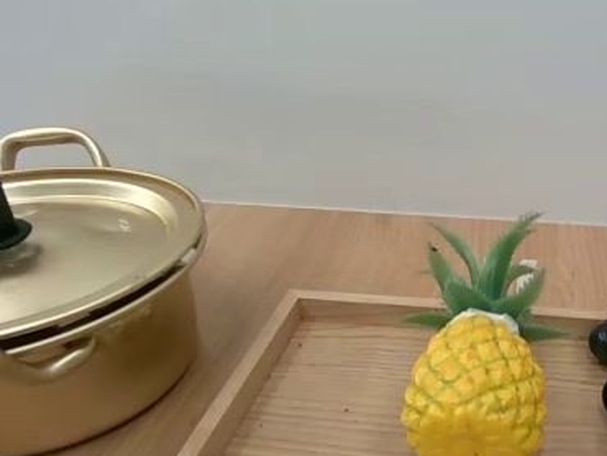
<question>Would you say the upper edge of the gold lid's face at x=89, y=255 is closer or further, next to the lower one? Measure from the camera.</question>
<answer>Further.</answer>
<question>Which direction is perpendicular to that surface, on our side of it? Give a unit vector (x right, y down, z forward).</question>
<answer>[-0.05, -0.90, -0.43]</answer>
